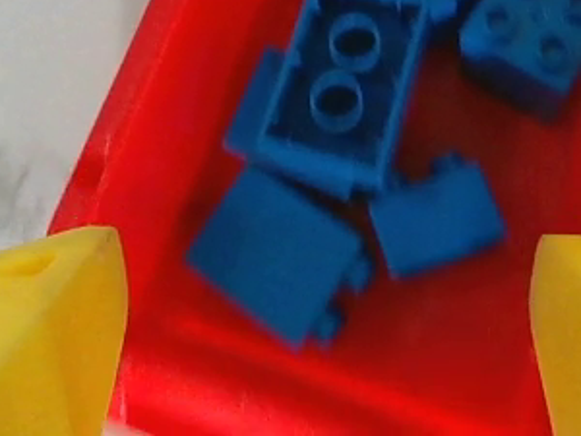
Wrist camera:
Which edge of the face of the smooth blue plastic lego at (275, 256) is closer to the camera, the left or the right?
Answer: The right edge.
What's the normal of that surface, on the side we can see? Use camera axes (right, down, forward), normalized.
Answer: [-0.21, -0.10, -0.97]
